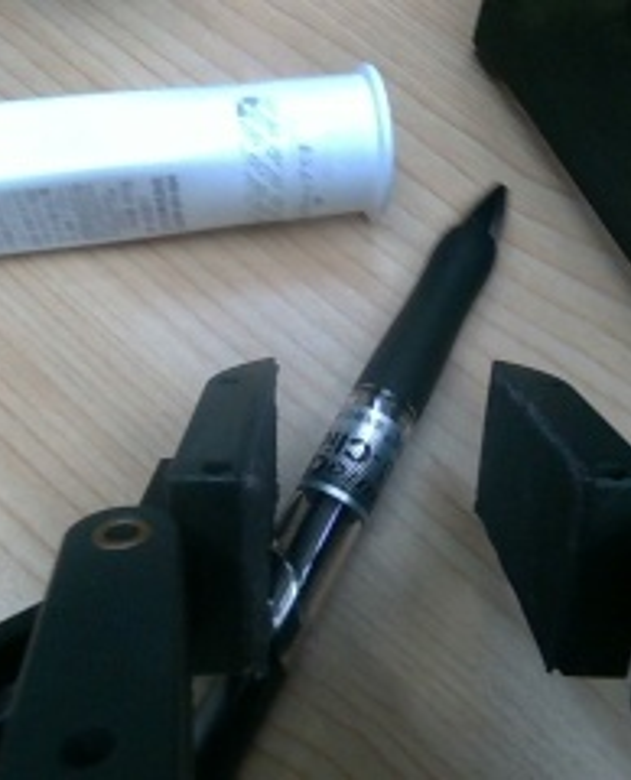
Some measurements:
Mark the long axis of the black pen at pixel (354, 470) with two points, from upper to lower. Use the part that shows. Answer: (495, 183) and (203, 777)
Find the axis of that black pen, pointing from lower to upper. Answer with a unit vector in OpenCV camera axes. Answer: [0.44, -0.81, 0.39]
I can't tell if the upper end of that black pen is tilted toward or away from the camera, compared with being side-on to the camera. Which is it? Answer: away from the camera
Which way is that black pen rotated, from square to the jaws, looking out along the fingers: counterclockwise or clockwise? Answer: clockwise
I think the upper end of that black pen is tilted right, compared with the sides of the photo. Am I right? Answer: yes
